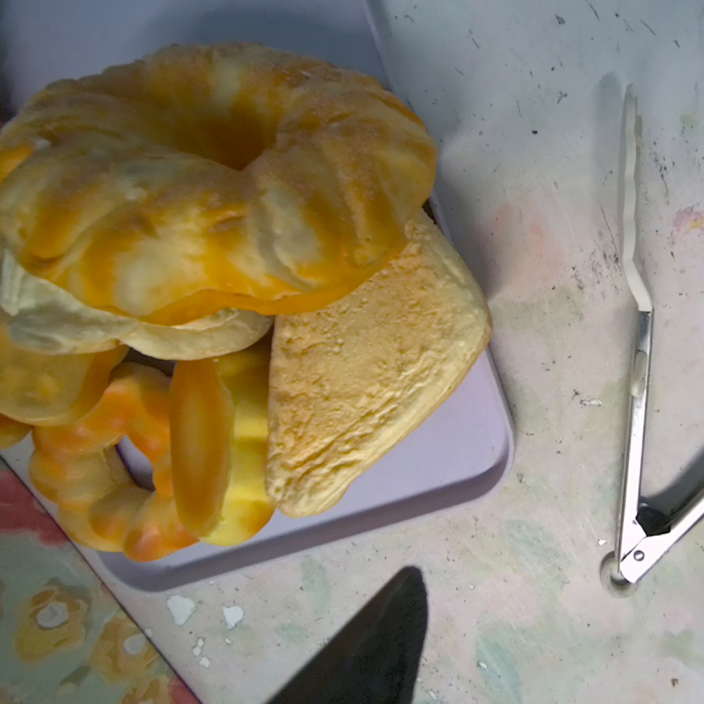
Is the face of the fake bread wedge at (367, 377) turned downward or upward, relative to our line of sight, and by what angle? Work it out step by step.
Normal (right, down, forward): [-0.47, -0.13, -0.87]
Result: 5° upward
